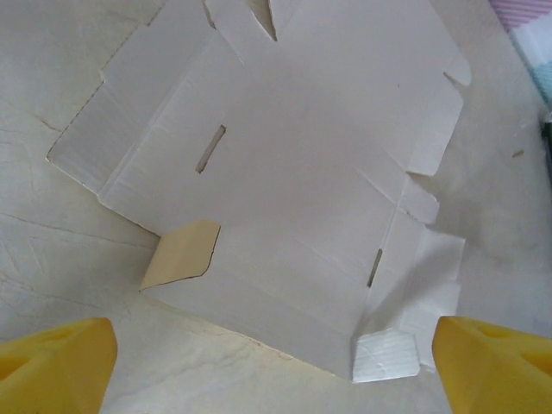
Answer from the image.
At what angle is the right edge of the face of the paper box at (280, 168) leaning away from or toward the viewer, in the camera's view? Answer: 35° away
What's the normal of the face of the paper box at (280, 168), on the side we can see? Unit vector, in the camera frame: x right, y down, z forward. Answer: [0.56, -0.05, -0.83]
